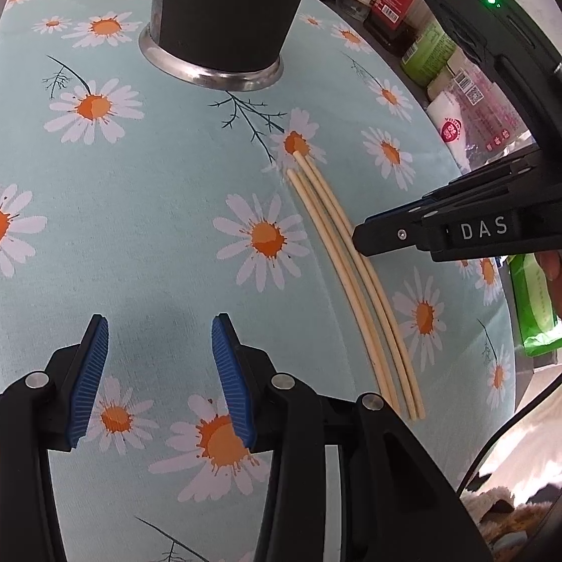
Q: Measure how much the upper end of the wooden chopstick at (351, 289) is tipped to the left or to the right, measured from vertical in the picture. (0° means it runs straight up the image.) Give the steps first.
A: Ends: upper (291, 168); lower (392, 415)
Result: to the left by 22 degrees
